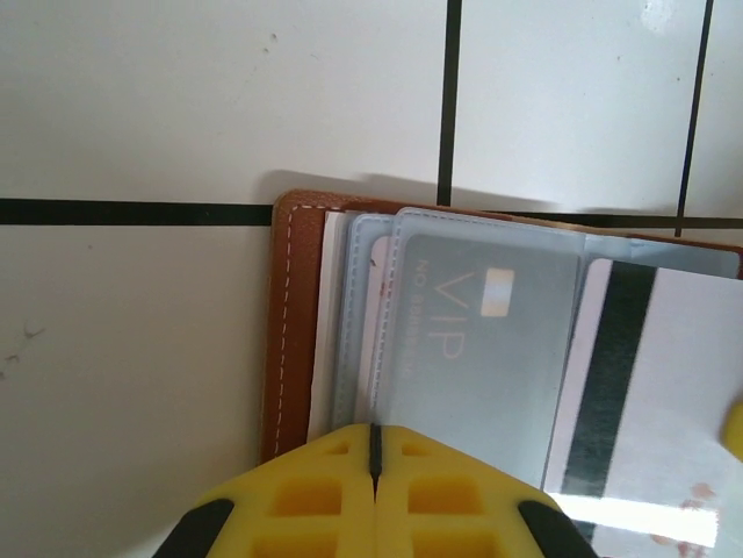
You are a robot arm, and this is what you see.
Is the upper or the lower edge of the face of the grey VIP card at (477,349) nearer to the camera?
the upper edge
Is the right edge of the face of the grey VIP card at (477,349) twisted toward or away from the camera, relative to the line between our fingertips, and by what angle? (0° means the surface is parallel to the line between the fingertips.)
28 degrees away from the camera
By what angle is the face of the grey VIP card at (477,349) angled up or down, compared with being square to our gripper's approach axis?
16 degrees up
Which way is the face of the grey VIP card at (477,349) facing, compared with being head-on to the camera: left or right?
right
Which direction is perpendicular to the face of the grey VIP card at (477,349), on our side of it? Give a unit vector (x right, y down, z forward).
(0.47, 0.15, -0.87)
